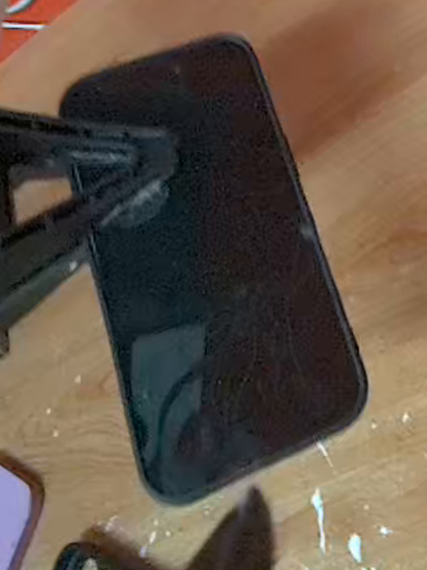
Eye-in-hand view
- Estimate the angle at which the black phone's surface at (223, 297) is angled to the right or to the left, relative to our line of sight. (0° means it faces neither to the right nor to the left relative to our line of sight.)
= 23 degrees left.
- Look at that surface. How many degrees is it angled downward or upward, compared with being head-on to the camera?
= 13 degrees up.
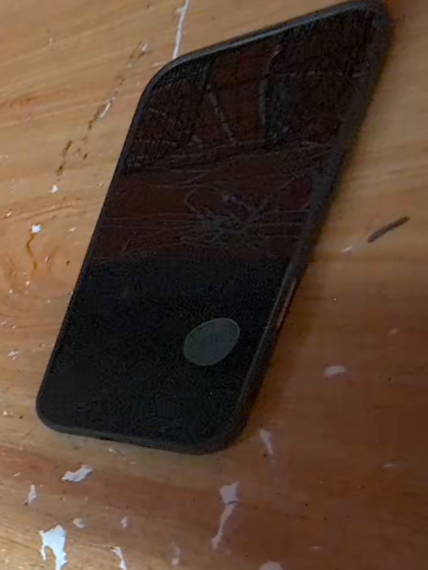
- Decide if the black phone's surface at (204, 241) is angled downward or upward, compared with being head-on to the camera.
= Up.
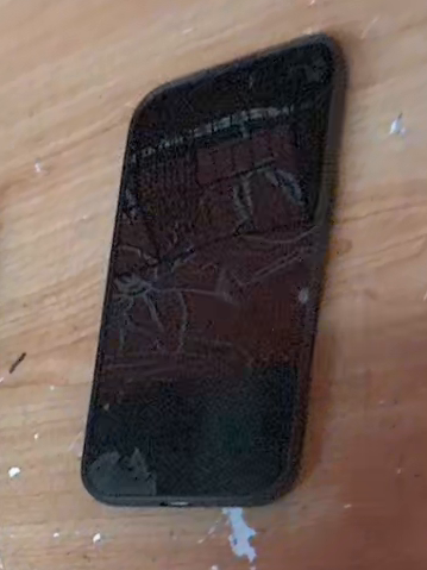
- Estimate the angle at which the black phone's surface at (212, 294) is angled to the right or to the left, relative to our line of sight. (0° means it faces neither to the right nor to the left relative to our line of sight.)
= 22 degrees left.
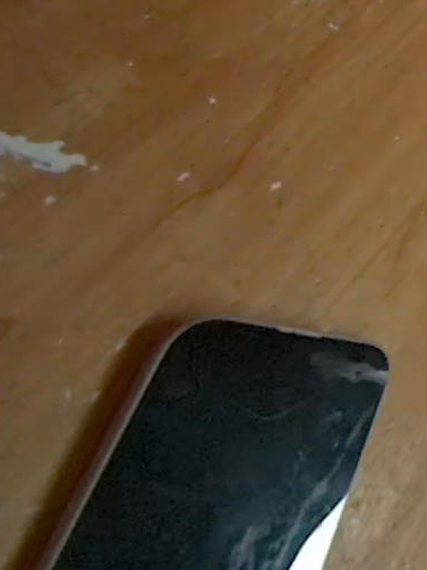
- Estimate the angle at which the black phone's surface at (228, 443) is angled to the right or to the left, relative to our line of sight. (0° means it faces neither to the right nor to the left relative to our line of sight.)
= 22 degrees right.
